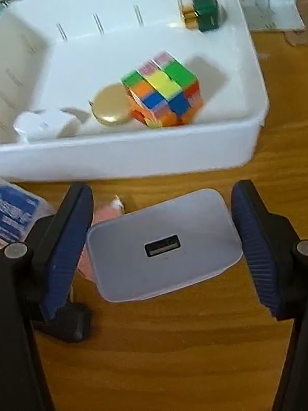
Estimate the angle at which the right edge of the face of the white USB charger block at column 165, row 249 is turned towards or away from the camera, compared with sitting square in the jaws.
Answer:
Towards by 6 deg
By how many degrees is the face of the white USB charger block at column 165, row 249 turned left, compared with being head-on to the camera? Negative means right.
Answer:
5
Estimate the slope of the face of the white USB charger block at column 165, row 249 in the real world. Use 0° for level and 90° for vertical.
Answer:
9 deg
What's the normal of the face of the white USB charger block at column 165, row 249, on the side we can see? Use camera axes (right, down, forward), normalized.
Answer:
x=-0.12, y=-0.21, z=-0.97
